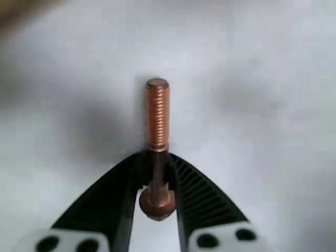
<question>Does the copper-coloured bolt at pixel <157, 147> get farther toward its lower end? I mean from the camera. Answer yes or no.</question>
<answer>Yes.</answer>
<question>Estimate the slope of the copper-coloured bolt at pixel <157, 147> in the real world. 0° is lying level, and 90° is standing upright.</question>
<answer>14°.</answer>
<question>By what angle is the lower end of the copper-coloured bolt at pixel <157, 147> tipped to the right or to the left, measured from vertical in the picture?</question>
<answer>To the right by 1°.</answer>
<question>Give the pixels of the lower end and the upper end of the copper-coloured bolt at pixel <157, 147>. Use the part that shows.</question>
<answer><158, 220> and <156, 78></answer>
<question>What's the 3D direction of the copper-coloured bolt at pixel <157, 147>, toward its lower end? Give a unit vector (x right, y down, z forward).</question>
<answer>[0.00, 0.92, 0.40]</answer>
